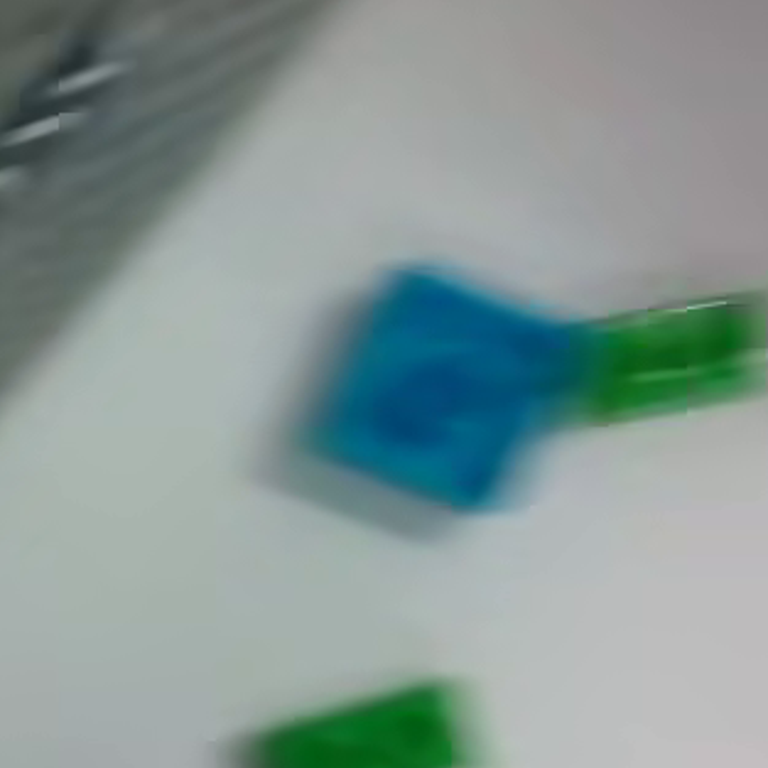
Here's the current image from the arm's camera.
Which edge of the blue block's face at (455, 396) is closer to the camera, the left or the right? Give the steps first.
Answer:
Normal (right, down, forward): x=0.20, y=-0.21, z=-0.96
Result: Left
